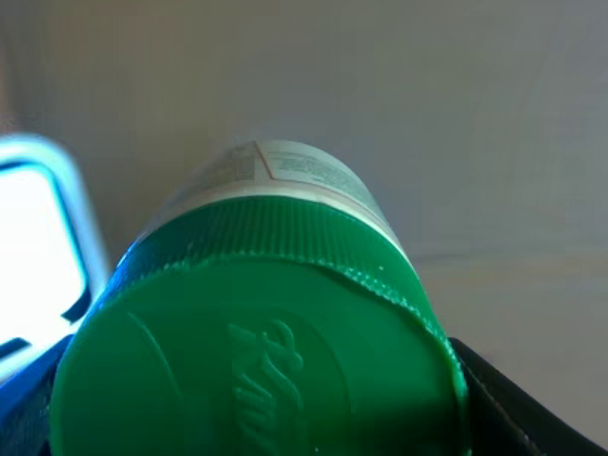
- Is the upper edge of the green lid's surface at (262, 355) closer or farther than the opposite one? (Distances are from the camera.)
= Closer.
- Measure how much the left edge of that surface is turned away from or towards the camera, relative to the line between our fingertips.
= Towards by 3 degrees.
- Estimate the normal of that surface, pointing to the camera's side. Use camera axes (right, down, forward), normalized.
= [0.10, 0.23, -0.97]
